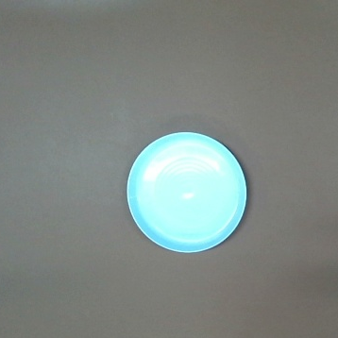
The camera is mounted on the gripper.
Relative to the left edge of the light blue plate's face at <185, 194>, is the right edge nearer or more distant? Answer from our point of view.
nearer
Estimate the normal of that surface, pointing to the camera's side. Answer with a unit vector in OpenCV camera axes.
(-0.24, -0.01, -0.97)
